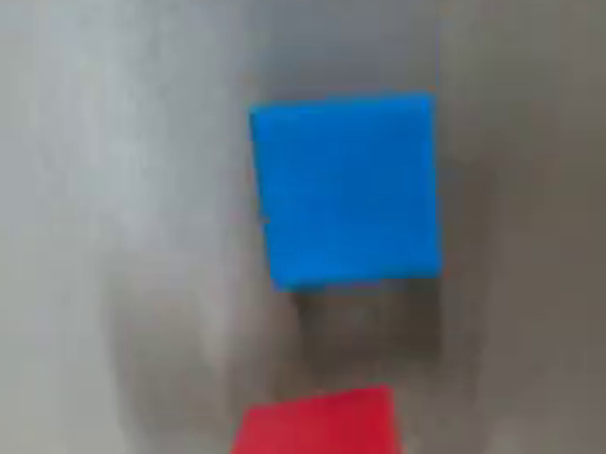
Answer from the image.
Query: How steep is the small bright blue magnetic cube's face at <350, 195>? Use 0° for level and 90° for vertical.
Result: 2°
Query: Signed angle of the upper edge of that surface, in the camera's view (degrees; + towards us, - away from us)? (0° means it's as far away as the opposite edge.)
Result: 5
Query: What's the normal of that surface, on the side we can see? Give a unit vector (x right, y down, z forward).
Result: x=-0.01, y=0.14, z=-0.99
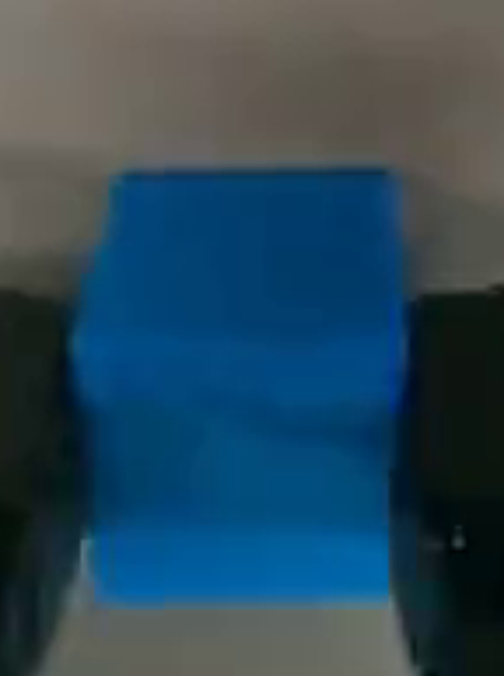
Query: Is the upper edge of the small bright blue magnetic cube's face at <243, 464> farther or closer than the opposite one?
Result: closer
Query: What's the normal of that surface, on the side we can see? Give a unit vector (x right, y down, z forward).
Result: x=-0.06, y=0.61, z=-0.79
